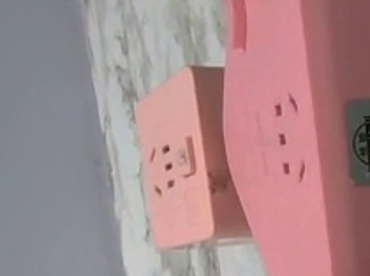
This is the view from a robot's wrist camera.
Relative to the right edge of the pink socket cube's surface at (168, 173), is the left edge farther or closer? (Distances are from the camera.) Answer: farther
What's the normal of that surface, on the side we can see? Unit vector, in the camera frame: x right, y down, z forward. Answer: (-0.92, 0.01, -0.38)
